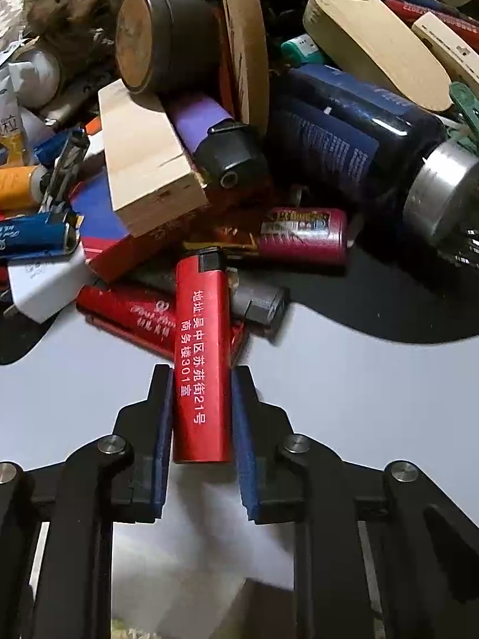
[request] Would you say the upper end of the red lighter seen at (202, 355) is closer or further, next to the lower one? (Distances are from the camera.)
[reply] Further.
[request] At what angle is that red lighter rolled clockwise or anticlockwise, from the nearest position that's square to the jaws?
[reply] 0°.
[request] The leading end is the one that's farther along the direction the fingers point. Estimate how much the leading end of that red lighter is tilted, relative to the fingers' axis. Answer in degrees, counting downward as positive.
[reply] -46
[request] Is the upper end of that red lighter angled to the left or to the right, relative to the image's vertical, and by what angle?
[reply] 0°.
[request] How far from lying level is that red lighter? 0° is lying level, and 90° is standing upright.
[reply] 8°.
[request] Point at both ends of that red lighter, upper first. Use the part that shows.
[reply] (202, 248) and (201, 462)
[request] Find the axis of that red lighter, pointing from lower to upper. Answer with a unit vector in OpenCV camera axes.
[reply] x=-0.04, y=-0.92, z=0.39
